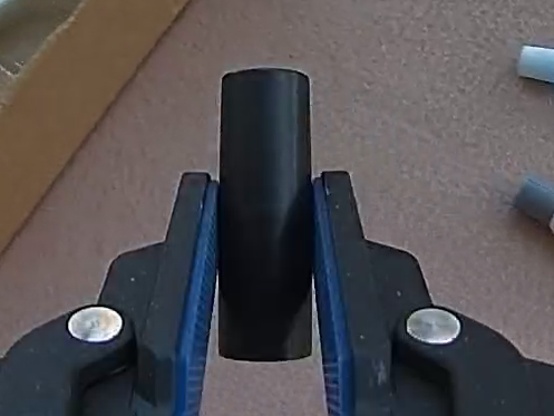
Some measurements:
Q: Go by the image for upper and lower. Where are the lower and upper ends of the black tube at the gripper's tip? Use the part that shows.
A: (270, 361) and (260, 68)
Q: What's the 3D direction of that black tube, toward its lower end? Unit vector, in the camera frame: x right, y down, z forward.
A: [0.03, 1.00, 0.02]
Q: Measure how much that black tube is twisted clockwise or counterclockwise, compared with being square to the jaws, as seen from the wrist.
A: 2 deg counterclockwise
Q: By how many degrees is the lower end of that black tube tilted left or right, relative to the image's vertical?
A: 2 deg right
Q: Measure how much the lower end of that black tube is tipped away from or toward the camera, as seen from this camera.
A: 2 deg away
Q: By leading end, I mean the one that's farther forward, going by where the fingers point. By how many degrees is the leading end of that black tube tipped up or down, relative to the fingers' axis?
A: 61 deg up
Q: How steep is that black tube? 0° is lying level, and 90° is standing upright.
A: 20 deg
